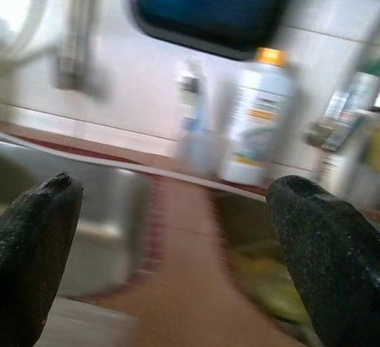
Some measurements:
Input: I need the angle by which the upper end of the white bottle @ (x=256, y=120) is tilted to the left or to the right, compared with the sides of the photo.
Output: 14° right
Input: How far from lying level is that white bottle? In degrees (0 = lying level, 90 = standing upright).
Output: 84°
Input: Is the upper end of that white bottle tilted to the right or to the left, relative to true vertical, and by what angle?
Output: 5° left
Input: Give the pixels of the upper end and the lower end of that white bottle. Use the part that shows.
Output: (x=273, y=48) and (x=241, y=184)
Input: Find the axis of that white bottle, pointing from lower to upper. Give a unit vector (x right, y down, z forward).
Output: (0.18, -0.95, -0.24)
